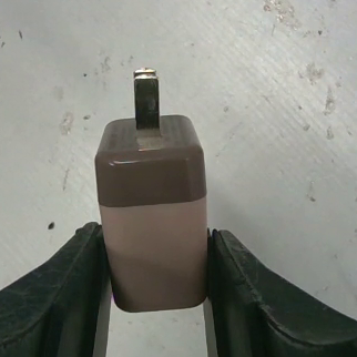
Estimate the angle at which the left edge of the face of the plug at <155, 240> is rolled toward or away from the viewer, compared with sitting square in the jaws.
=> 3 degrees toward
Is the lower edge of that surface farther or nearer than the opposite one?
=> farther
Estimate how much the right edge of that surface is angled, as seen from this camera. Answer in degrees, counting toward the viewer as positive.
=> -2
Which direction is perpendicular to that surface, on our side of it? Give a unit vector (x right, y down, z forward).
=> x=0.07, y=0.36, z=-0.93
